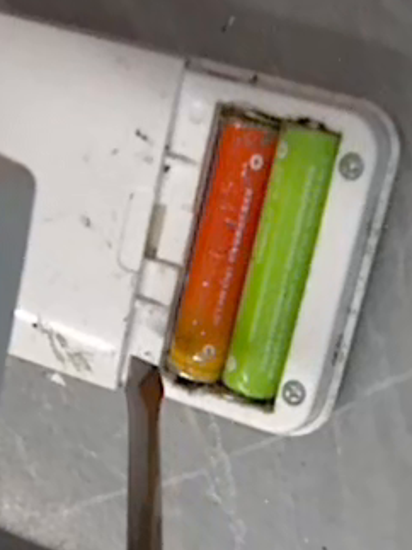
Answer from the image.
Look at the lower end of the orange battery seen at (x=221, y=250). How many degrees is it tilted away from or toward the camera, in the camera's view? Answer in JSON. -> {"direction": "away", "degrees": 5}
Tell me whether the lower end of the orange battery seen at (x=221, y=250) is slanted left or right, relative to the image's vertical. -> left
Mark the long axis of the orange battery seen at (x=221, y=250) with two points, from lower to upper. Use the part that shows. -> (x=190, y=381) and (x=253, y=116)
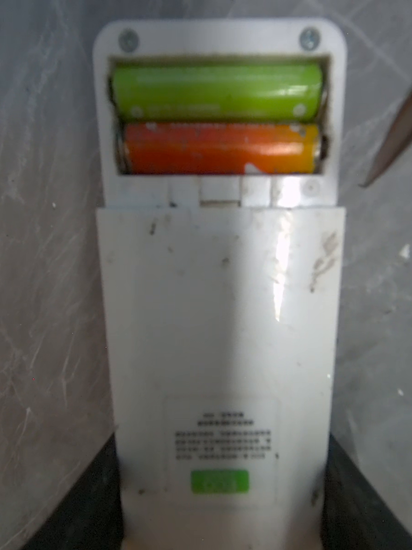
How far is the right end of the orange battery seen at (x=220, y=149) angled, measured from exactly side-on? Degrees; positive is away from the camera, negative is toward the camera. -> -2
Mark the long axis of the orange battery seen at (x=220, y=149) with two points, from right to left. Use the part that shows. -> (x=320, y=151) and (x=118, y=147)
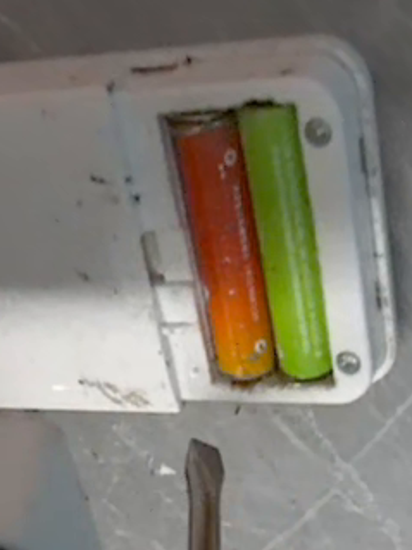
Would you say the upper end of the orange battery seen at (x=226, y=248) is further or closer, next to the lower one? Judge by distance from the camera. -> closer
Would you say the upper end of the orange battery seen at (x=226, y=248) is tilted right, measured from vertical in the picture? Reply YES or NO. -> NO
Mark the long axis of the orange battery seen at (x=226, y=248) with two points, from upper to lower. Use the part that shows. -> (x=201, y=109) and (x=249, y=382)
